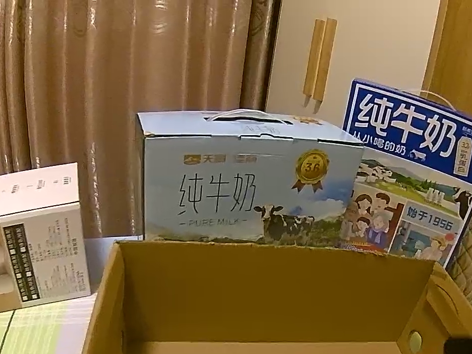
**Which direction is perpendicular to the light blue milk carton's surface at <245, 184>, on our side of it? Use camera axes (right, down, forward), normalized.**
(0.30, 0.37, -0.88)

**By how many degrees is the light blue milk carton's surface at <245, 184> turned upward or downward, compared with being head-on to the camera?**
Downward by 24 degrees

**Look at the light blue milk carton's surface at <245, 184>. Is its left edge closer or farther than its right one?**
Closer

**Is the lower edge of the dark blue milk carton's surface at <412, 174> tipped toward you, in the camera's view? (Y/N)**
N

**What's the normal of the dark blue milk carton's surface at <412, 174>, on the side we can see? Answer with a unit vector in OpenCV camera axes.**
(-0.34, 0.30, -0.89)

